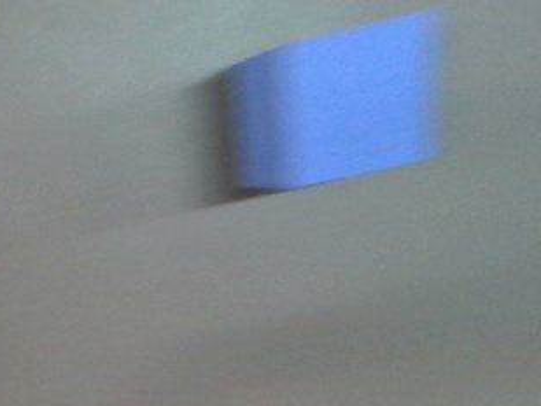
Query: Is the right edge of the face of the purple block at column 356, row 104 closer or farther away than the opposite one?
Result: Farther away
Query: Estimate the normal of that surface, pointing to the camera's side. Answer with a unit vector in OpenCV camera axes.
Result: [0.39, 0.08, -0.92]
